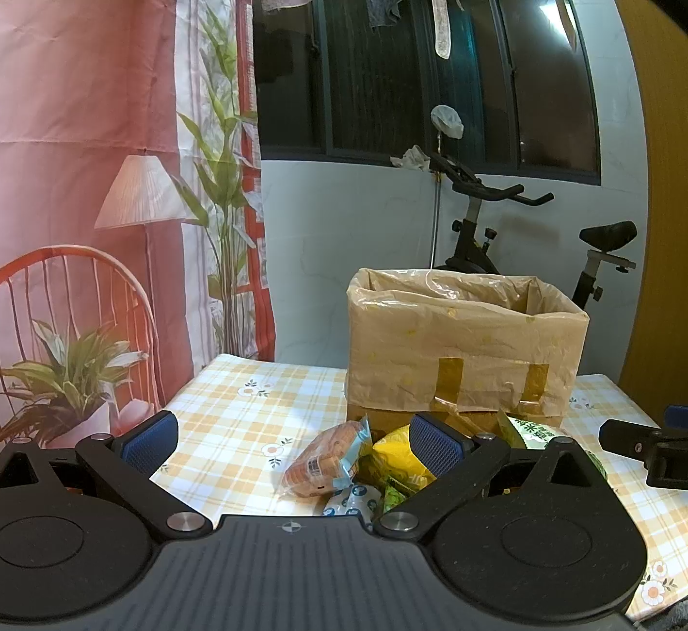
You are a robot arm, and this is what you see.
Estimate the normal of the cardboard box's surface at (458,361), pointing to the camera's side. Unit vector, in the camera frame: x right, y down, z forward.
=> x=-0.17, y=0.30, z=-0.94
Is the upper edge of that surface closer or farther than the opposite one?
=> closer
